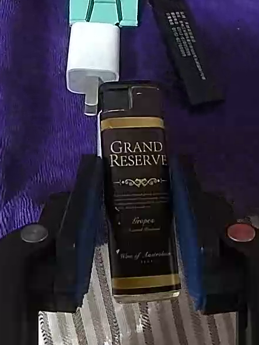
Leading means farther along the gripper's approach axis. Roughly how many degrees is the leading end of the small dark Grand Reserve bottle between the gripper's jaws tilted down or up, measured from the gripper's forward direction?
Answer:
Up by 48°.
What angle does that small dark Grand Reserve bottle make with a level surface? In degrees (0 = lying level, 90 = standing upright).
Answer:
2°.
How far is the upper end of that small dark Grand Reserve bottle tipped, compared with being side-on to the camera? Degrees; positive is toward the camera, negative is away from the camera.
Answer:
-9
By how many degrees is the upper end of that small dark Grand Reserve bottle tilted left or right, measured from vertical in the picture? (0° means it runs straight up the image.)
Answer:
Left by 3°.
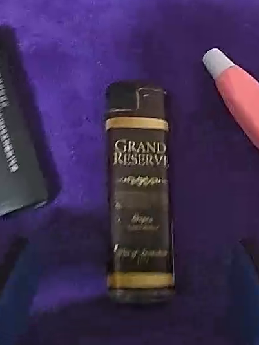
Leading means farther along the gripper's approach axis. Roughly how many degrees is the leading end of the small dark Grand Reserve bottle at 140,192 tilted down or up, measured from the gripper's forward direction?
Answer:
Up by 55°.
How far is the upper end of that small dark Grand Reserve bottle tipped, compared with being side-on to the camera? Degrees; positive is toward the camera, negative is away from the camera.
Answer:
-14
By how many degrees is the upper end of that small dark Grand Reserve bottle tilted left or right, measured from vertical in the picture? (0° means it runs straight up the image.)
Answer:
0°.
